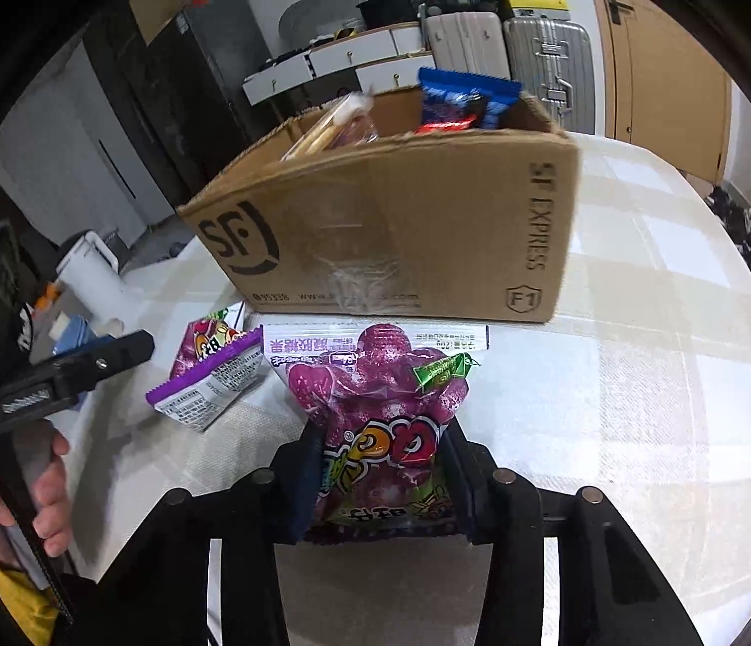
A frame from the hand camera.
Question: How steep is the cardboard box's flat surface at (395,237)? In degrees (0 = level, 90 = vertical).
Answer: 89 deg

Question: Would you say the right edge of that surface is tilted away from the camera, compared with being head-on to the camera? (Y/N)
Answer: N

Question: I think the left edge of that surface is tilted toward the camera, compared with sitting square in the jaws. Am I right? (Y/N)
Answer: N

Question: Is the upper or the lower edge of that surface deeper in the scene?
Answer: Lower

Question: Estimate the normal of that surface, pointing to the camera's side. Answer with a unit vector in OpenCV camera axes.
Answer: (-0.26, 0.79, -0.55)

